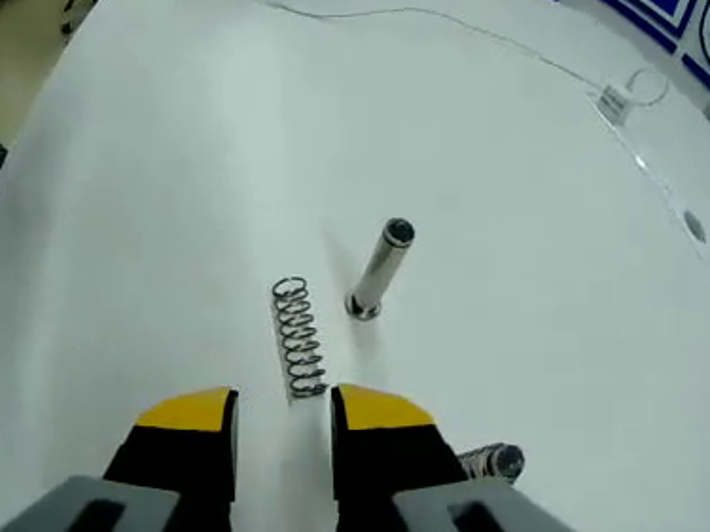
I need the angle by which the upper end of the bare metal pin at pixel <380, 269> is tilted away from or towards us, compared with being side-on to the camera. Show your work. Ends: upper <404, 219>; lower <355, 317>
Axis, lower to upper (right, down, forward): x=0.22, y=-0.54, z=-0.81
Result: 55° towards.
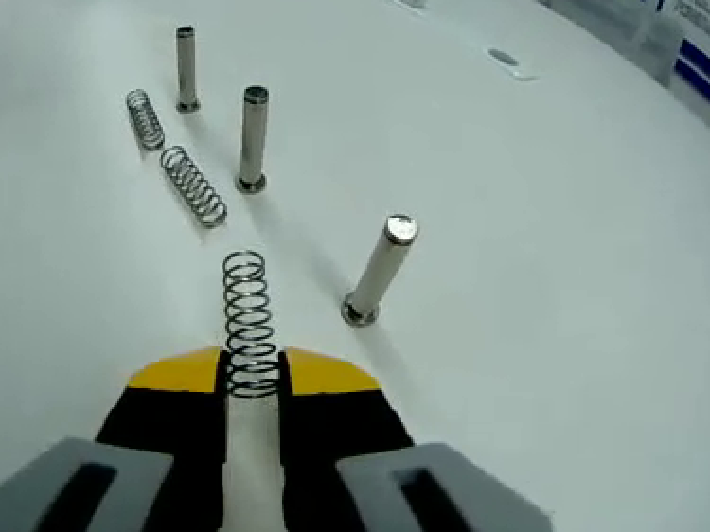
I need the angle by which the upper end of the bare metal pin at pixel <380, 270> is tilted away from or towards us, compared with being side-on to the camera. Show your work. Ends: upper <408, 216>; lower <350, 324>
Axis, lower to upper (right, down, forward): x=0.24, y=-0.56, z=-0.79
Result: 53° towards.
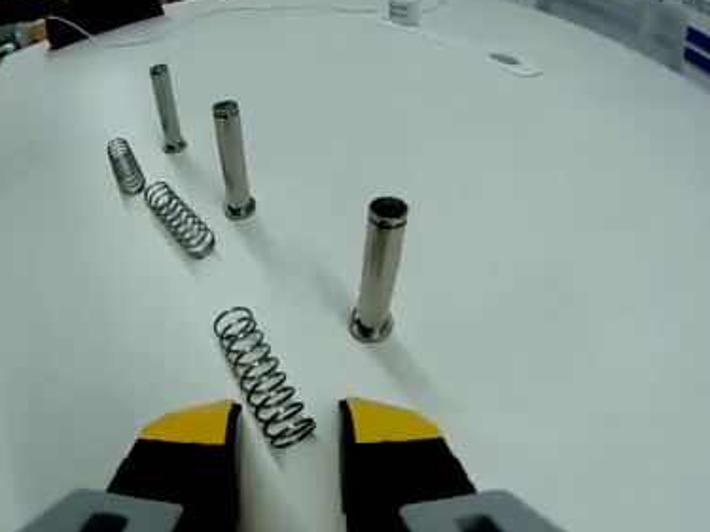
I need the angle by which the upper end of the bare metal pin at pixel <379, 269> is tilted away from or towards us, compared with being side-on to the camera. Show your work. Ends: upper <389, 197>; lower <368, 342>
Axis, lower to upper (right, down, forward): x=0.05, y=-0.67, z=-0.74
Result: 50° towards.
